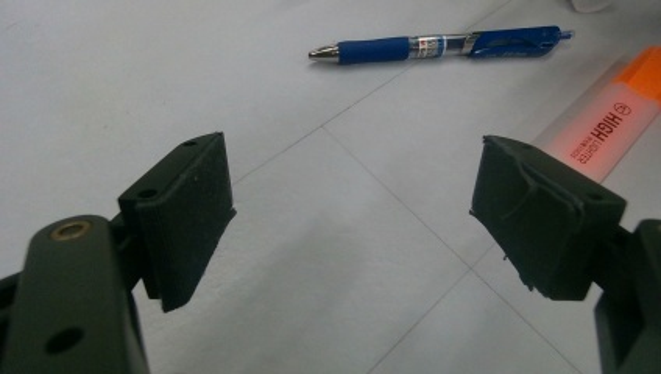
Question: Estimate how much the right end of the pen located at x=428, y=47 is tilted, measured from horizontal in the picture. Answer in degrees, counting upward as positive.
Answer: 3

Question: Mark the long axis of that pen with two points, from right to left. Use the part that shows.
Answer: x=572, y=39 and x=309, y=53

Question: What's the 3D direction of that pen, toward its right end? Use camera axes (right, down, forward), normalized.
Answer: [1.00, -0.08, 0.05]

